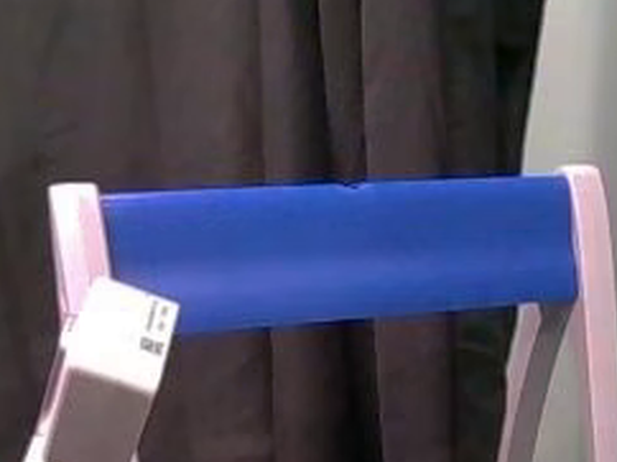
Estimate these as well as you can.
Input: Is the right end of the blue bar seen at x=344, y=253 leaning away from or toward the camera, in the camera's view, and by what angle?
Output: Away from the camera by 24 deg
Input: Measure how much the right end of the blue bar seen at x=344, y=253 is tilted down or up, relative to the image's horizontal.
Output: Up by 4 deg
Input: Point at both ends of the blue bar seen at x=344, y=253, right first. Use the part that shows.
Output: x=578, y=238 and x=109, y=268
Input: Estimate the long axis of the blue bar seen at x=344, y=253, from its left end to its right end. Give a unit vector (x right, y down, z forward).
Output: x=0.94, y=-0.06, z=0.35
